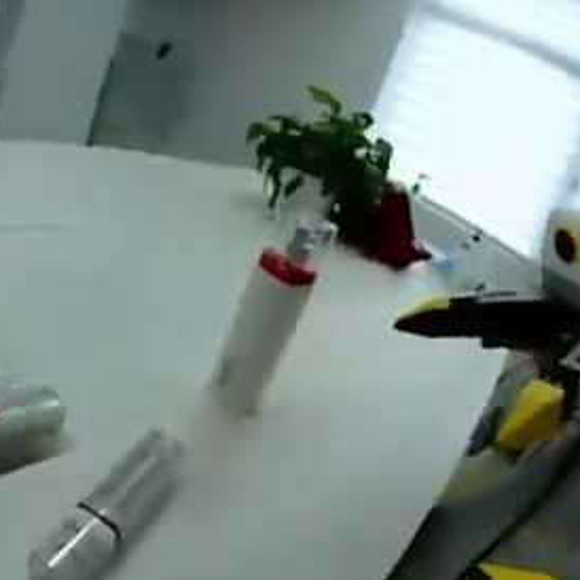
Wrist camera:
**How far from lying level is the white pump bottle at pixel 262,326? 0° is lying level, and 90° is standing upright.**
88 degrees

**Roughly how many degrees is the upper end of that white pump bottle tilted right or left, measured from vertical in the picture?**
22 degrees right

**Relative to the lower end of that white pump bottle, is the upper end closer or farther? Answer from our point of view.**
closer

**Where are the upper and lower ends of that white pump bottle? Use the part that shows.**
298,238 and 226,413

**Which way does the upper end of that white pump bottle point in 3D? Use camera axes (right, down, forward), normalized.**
(0.37, -0.88, -0.30)

